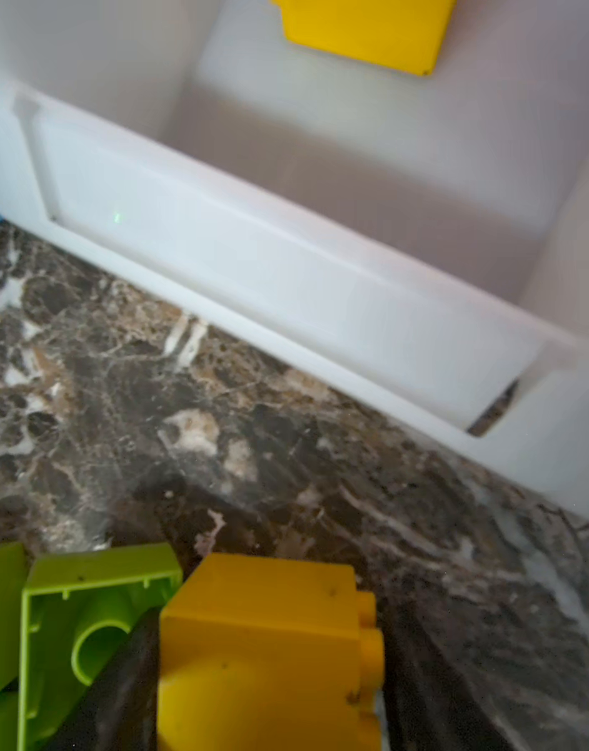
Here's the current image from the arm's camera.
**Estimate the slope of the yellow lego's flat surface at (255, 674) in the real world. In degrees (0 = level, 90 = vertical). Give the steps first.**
Normal (right, down, forward): (-0.05, -0.06, -1.00)
Up: (-0.11, -0.02, -0.99)
Result: 4°

